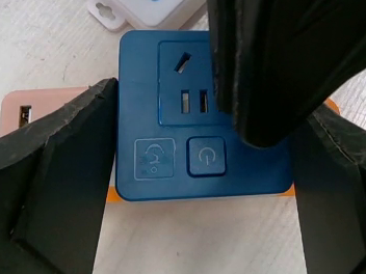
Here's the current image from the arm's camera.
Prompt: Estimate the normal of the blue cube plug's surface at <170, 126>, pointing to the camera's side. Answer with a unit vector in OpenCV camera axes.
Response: x=0.04, y=-0.14, z=-0.99

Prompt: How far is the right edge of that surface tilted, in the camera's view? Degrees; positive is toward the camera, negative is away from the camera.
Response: -1

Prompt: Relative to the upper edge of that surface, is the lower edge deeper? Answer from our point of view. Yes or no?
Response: no

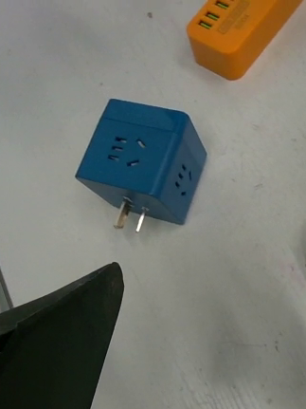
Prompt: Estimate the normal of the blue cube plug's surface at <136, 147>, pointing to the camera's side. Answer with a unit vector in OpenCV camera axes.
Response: x=-0.36, y=-0.33, z=-0.87

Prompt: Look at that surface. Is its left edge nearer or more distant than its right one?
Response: more distant

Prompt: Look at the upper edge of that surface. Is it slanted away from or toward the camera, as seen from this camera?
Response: away from the camera

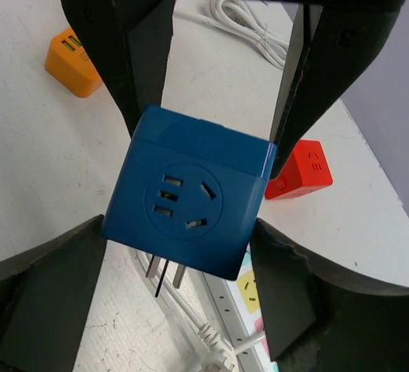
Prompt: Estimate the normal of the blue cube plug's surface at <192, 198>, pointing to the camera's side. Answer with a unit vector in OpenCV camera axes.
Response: x=0.03, y=-0.09, z=-1.00

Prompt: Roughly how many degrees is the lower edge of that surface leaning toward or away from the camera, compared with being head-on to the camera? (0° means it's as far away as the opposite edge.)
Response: 3 degrees toward the camera

